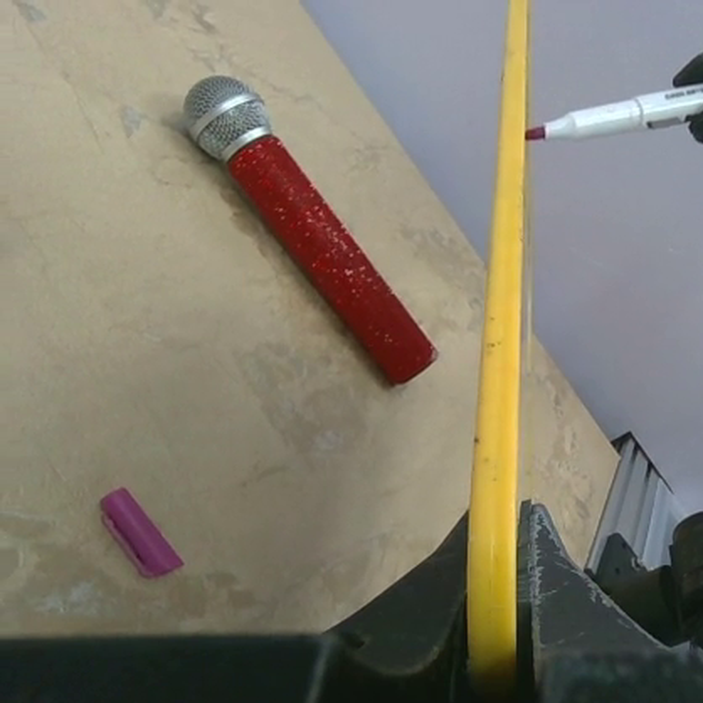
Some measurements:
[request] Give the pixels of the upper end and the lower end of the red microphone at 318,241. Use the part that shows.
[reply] 198,82 and 418,373
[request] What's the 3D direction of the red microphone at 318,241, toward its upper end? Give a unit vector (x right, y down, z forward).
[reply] [-0.60, -0.80, -0.03]
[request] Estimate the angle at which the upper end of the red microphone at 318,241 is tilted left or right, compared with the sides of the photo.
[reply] 37° left.
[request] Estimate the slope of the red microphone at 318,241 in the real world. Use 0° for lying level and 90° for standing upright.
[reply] 2°.
